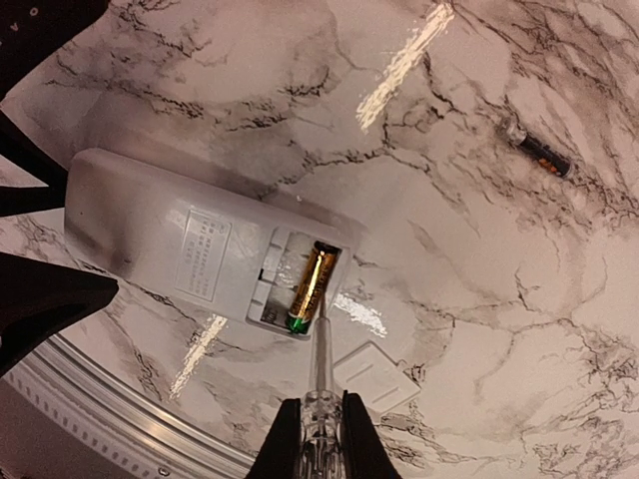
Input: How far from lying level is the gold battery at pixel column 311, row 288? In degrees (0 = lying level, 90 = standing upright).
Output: 1 deg
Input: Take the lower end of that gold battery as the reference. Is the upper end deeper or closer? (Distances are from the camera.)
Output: Closer
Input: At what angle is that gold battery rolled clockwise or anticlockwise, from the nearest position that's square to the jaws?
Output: 20 deg clockwise
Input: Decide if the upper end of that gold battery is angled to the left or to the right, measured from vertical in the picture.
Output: Right
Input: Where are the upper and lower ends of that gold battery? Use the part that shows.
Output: column 329, row 244 and column 293, row 332
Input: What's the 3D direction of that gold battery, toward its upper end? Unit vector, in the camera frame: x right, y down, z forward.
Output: x=0.34, y=-0.88, z=-0.34
